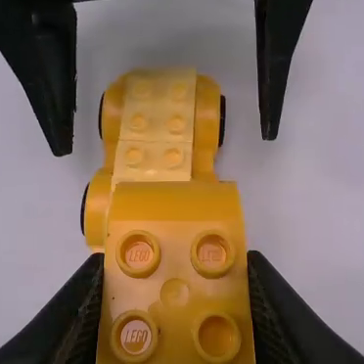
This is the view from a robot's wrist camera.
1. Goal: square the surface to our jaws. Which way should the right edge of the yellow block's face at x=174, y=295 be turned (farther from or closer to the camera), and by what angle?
Turn it farther from the camera by 1 degree
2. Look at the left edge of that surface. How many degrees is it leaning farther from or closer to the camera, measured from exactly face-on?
Farther from the camera by 2 degrees
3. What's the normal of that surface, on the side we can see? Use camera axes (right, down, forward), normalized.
x=-0.02, y=-0.33, z=-0.94
